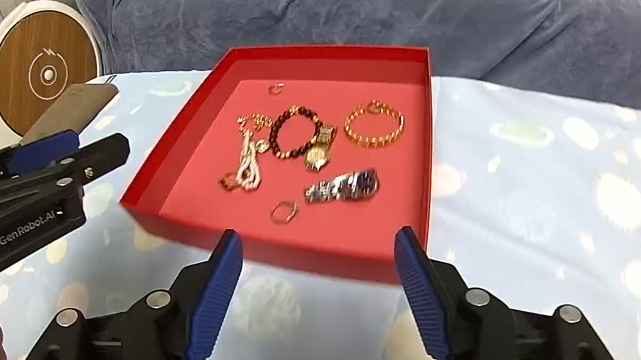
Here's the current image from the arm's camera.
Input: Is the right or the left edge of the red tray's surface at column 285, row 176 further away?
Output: left
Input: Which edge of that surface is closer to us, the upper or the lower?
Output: lower
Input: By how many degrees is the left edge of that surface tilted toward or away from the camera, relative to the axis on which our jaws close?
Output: away by 9°
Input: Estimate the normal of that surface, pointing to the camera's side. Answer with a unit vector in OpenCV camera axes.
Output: (-0.14, -0.60, -0.78)
